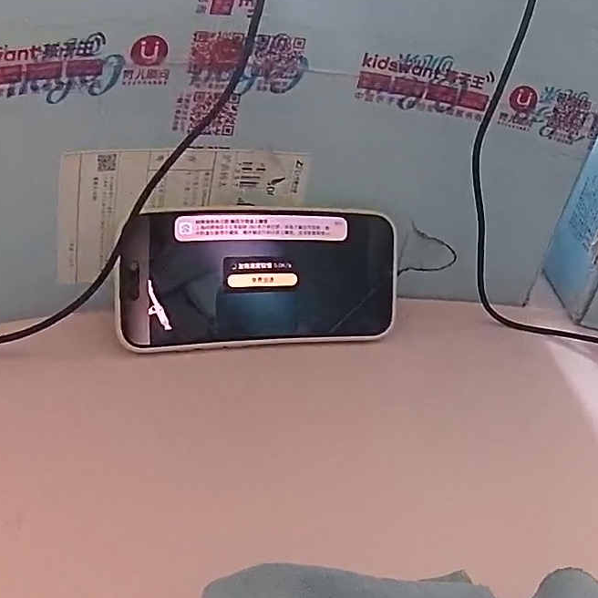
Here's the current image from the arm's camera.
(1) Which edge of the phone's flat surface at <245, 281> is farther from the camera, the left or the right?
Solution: right
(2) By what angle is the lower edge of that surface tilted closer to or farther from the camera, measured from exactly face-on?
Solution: closer by 4°
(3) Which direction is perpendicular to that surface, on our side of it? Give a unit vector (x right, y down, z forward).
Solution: [0.30, -0.04, -0.95]
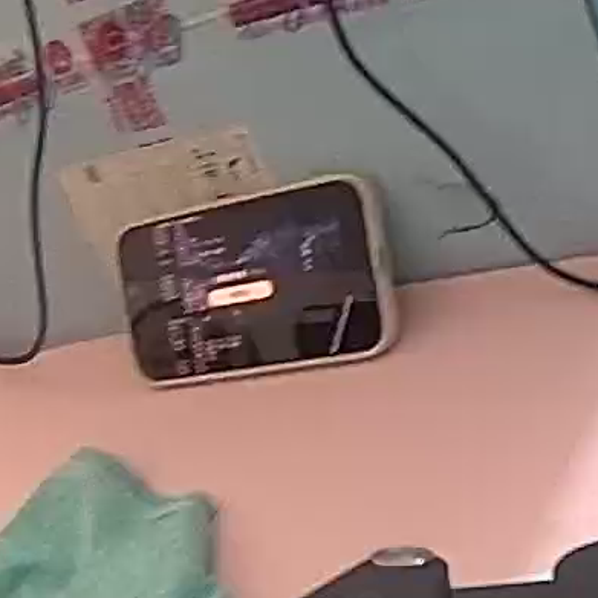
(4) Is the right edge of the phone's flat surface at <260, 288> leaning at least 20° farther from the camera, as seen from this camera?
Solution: no
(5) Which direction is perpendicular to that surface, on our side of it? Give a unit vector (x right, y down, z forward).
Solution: [-0.57, 0.11, -0.81]
